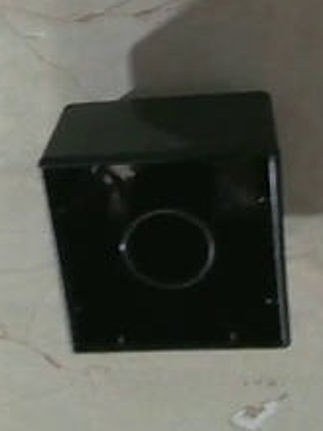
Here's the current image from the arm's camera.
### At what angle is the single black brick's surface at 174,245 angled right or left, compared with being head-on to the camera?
Left by 5°

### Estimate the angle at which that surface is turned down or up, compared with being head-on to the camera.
Down by 31°

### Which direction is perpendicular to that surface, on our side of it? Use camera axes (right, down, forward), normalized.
x=-0.09, y=0.49, z=-0.87

